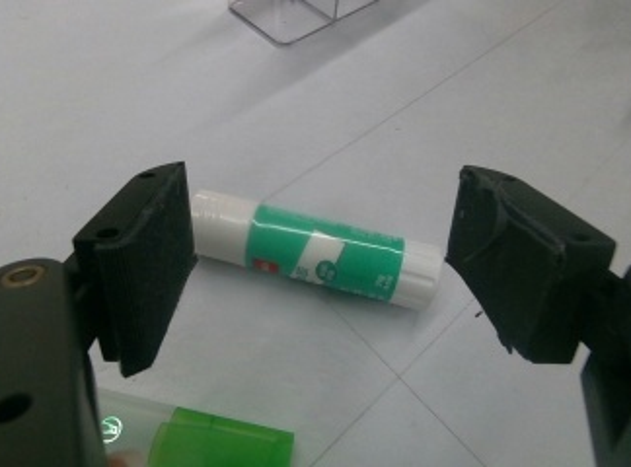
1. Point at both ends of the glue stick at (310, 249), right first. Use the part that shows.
(436, 283) and (187, 217)
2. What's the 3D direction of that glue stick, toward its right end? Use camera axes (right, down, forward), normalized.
x=0.97, y=0.25, z=-0.06
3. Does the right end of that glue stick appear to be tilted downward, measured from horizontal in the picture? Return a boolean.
true
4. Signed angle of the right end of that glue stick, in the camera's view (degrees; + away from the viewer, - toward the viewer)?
-4
